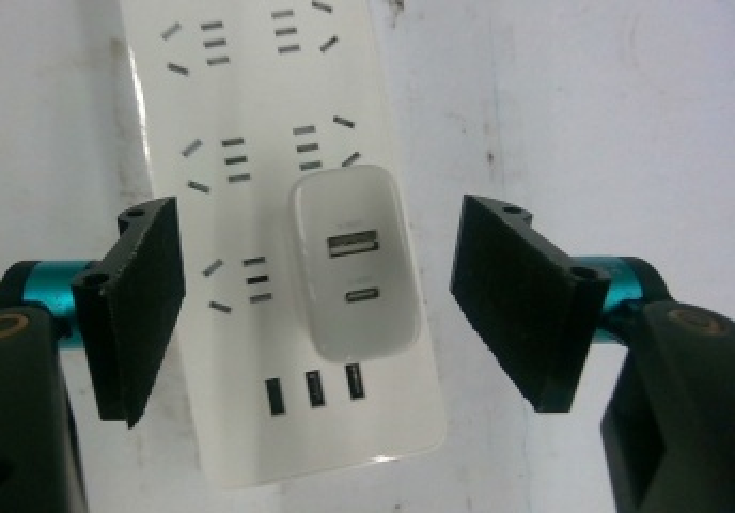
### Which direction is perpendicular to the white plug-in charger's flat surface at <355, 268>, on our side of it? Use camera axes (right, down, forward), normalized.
[0.19, -0.04, -0.98]

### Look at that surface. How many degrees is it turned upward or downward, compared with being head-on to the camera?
1 degree up.

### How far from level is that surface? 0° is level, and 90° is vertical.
1 degree.

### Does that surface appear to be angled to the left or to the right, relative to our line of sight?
Right.

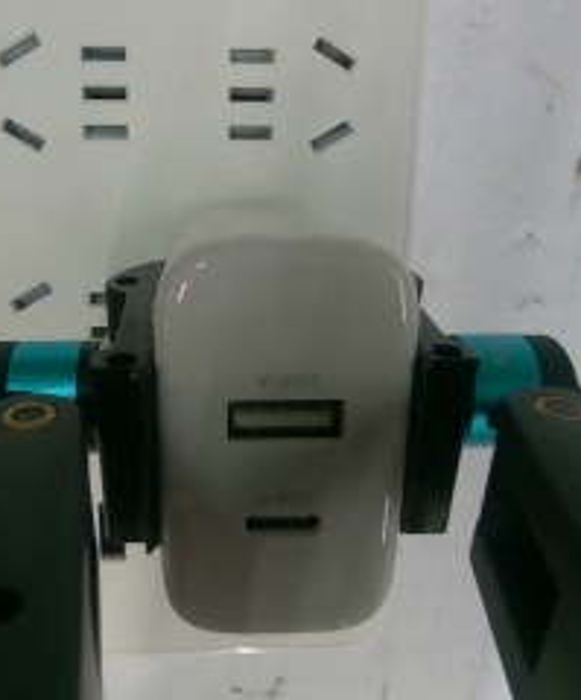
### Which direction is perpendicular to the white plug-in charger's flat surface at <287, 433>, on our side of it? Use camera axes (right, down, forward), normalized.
[0.13, 0.27, -0.95]

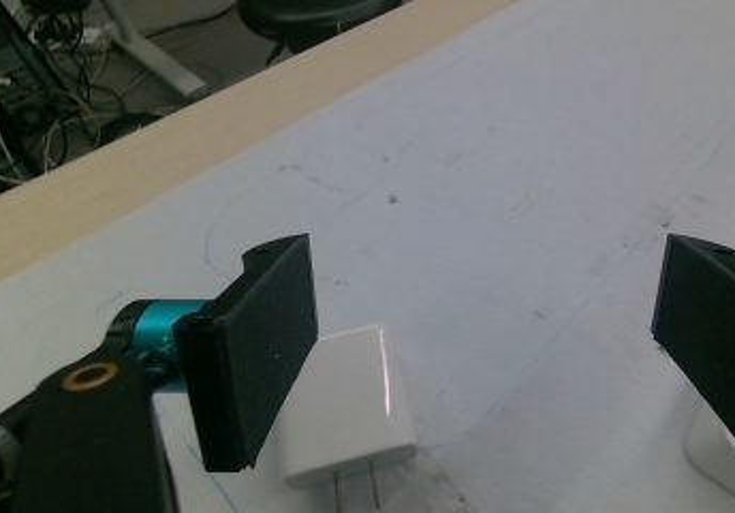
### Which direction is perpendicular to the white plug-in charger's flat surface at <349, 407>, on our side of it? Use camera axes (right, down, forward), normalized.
[-0.09, -0.62, -0.78]

